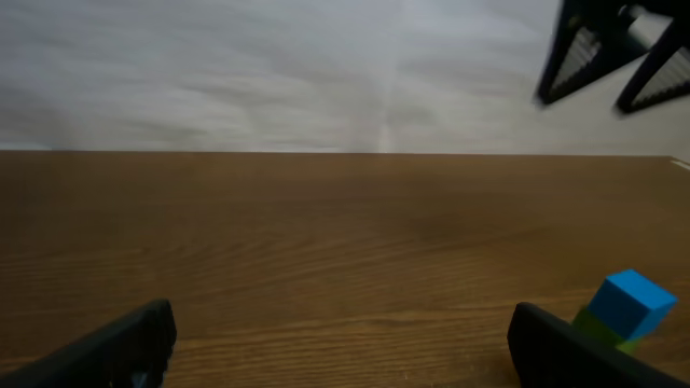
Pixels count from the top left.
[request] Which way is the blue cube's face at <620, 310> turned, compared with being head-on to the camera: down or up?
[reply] down
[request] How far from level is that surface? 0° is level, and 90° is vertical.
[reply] 90 degrees
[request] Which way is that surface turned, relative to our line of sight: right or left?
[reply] left
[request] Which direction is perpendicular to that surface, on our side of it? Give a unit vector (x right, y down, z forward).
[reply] (-0.92, 0.08, -0.38)
